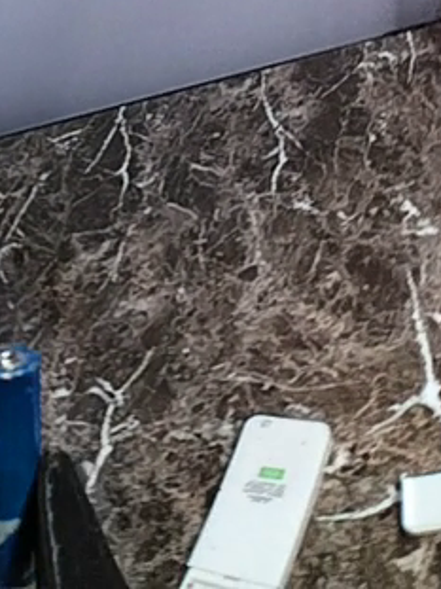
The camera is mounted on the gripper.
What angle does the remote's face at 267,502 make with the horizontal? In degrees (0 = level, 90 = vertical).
1°
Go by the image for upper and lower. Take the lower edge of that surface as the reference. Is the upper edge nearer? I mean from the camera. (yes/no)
no
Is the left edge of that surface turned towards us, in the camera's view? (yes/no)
no
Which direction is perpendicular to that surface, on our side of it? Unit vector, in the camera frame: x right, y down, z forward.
(-0.29, -0.61, -0.74)
